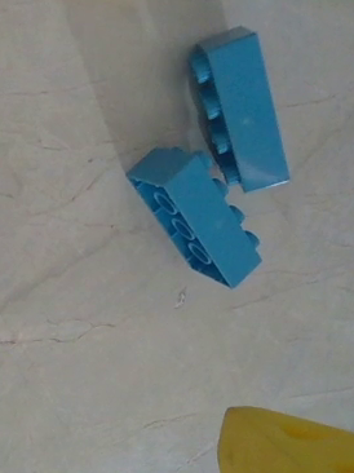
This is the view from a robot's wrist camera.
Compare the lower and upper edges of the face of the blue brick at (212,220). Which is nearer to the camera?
Upper.
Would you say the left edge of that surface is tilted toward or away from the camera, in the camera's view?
Toward.
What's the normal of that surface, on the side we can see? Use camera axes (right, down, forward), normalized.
(0.54, 0.26, -0.80)
